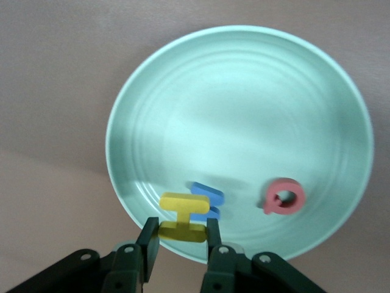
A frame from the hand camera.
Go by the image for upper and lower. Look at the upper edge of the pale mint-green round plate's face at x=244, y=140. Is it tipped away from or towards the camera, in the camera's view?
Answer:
towards the camera
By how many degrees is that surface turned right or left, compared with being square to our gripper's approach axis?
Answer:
7° left
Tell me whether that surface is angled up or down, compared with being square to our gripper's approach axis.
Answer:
down
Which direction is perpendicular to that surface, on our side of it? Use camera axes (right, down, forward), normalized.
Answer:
x=-0.12, y=0.35, z=-0.93
